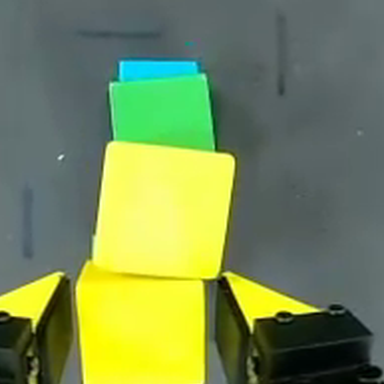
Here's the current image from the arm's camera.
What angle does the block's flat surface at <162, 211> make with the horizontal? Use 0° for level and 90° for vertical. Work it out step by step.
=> Normal (right, down, forward): (0.15, 0.09, -0.98)
Up: (0.14, 0.08, -0.99)
Result: 1°
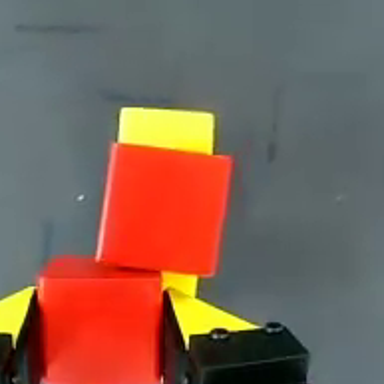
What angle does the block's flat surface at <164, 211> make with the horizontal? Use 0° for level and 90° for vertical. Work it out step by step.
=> Normal (right, down, forward): (0.10, 0.03, -1.00)
Up: (0.10, 0.00, -1.00)
Result: 1°
